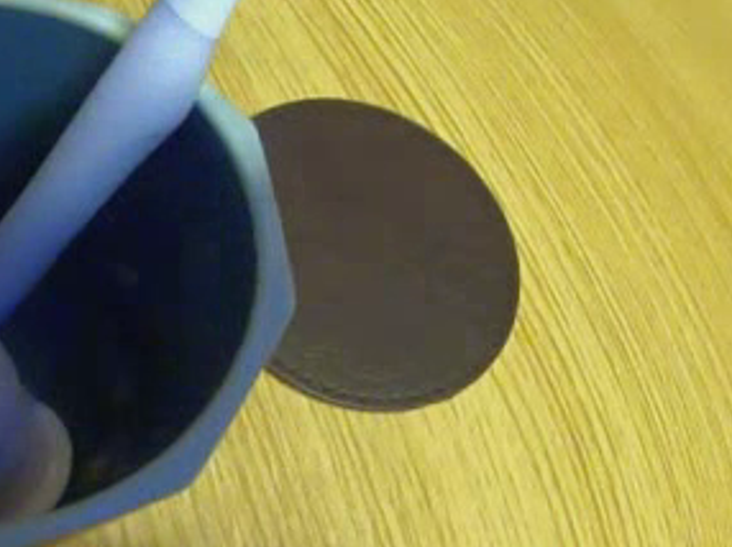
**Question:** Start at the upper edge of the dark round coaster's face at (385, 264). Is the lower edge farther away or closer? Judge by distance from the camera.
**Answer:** Closer.

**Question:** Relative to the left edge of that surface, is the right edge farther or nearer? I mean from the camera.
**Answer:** Farther.

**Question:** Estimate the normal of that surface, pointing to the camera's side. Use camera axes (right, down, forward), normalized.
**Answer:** x=0.42, y=-0.35, z=-0.84

